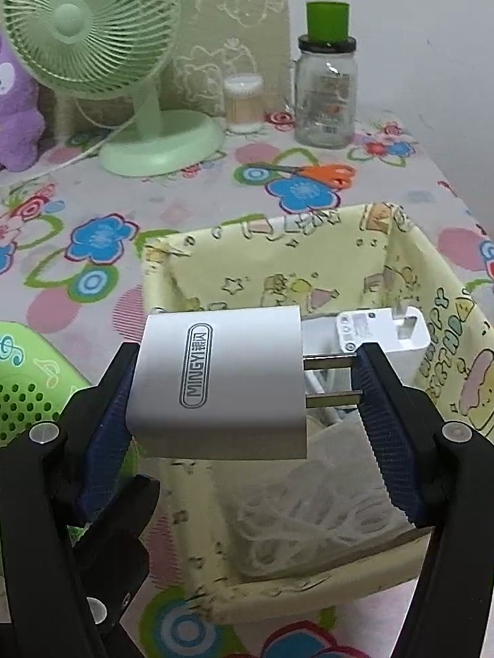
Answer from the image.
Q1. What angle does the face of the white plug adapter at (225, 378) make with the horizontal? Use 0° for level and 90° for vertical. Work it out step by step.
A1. Normal (right, down, forward): x=-0.11, y=-0.49, z=-0.86
Up: x=-0.06, y=-0.62, z=-0.78
Result: 9 deg

